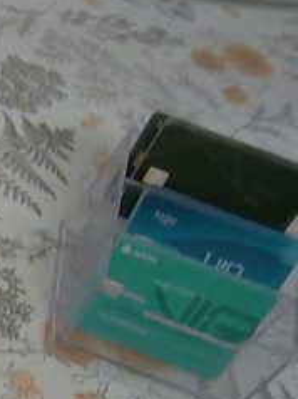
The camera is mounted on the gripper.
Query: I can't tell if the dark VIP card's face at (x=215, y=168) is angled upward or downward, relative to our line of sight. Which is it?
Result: down
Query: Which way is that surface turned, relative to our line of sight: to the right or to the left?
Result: right
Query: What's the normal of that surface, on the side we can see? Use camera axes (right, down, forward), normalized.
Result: x=0.42, y=0.20, z=-0.88
